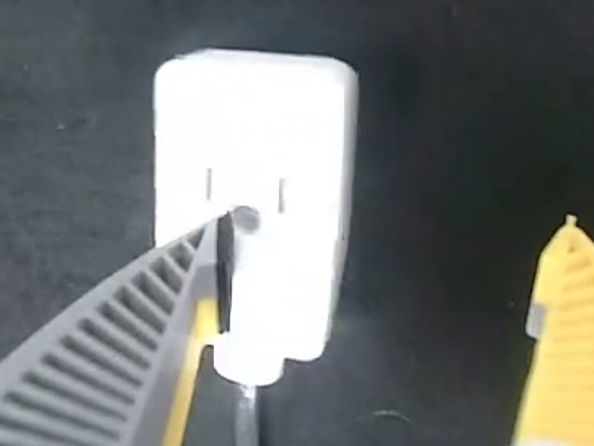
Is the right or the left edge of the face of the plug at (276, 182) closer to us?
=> Right.
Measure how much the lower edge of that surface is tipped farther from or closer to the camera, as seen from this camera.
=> 18 deg farther.
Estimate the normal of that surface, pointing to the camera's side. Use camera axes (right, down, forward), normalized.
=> [-0.12, 0.35, -0.93]
